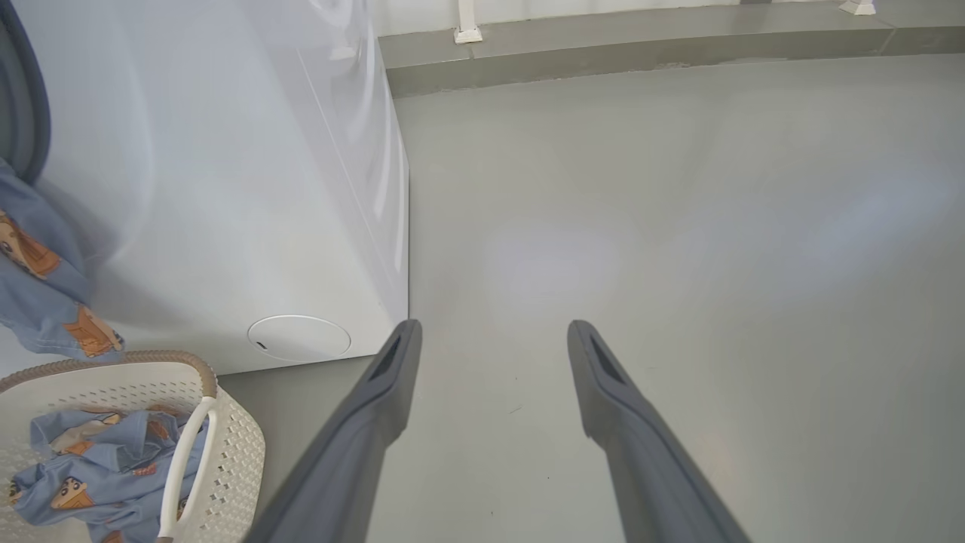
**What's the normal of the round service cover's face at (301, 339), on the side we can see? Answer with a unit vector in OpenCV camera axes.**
(0.13, 0.78, -0.61)

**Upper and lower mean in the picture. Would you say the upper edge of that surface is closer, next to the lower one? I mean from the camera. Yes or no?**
yes

